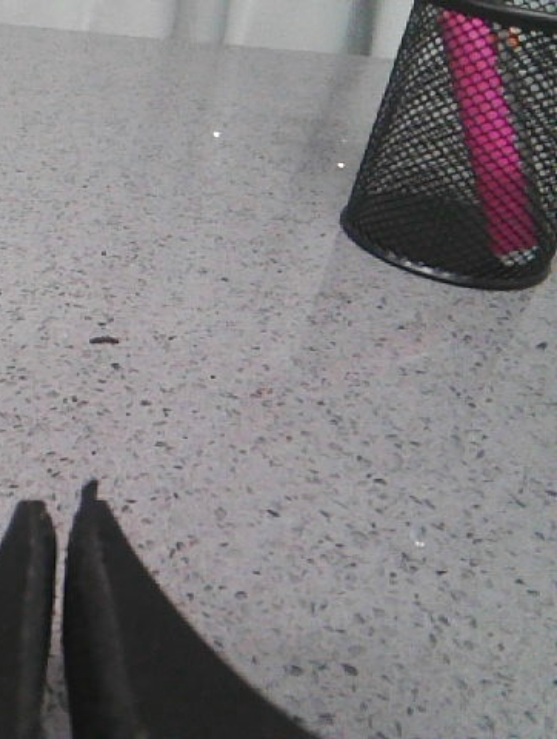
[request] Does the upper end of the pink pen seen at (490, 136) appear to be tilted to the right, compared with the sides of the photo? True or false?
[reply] false
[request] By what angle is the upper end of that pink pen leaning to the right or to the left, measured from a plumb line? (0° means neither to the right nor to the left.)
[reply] left by 31°
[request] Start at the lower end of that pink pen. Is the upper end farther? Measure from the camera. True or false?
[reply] false
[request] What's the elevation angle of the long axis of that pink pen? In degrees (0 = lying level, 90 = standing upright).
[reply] 59°
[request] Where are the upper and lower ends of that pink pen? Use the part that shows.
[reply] (462, 4) and (517, 264)
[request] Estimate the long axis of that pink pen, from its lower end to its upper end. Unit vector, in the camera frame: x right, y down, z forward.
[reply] [-0.26, -0.88, -0.40]
